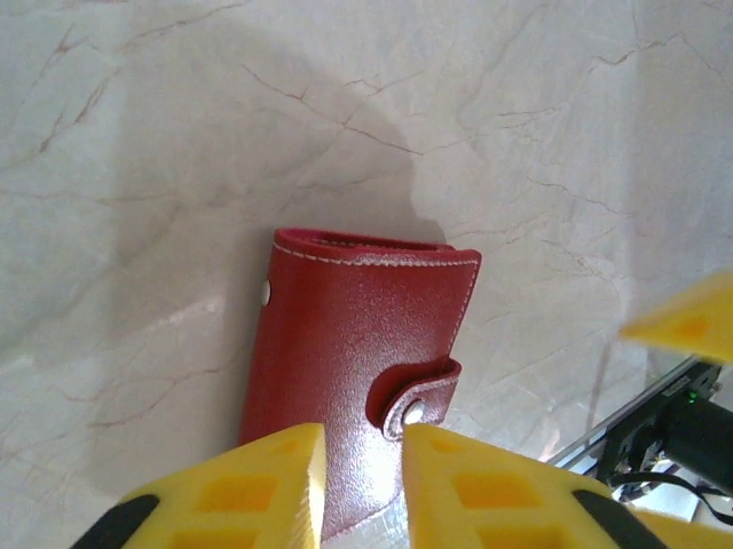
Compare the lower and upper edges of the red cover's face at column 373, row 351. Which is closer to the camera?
Upper.

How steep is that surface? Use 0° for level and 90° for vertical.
1 deg.

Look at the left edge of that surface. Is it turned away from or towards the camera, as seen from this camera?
Towards.

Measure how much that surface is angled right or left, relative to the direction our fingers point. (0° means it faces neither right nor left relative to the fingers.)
33 deg right.

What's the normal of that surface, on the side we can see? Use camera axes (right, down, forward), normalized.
x=0.56, y=0.35, z=-0.75

